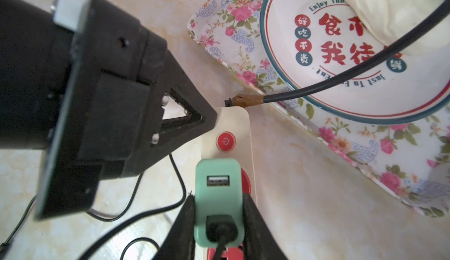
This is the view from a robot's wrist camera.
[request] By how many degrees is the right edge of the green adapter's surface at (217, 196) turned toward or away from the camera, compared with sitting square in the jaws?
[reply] toward by 3 degrees
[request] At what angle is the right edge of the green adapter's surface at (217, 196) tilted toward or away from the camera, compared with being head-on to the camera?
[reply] toward by 3 degrees
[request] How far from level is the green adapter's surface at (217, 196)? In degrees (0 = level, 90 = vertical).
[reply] 9 degrees
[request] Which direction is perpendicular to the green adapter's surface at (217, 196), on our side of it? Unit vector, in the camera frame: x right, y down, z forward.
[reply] [-0.01, -0.35, -0.94]
